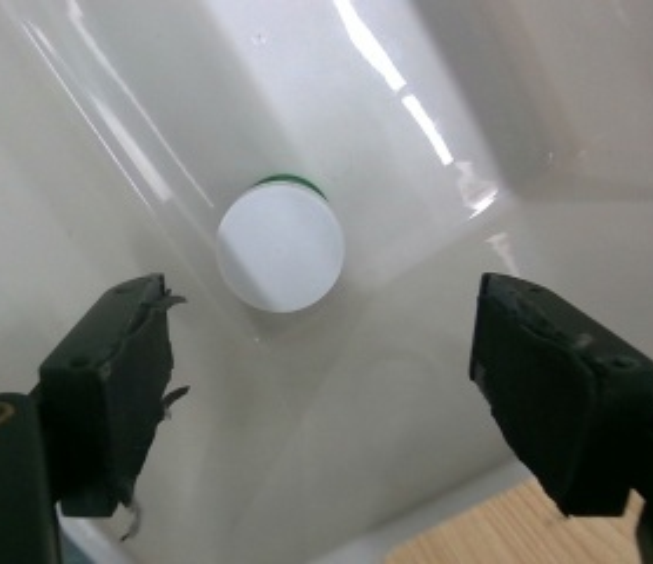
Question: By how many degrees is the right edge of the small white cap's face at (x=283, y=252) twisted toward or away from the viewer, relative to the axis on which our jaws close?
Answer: 4 deg toward.

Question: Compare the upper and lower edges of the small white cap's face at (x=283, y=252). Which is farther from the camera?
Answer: Lower.

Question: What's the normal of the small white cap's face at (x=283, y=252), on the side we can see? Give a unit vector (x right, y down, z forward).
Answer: [0.01, 0.22, -0.97]

